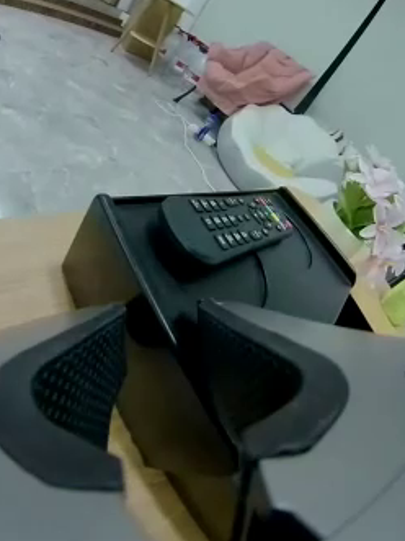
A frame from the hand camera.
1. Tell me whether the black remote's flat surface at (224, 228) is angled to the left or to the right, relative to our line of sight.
right
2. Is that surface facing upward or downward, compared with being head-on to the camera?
up
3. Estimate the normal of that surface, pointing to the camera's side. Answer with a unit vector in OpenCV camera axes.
[0.60, -0.47, -0.64]
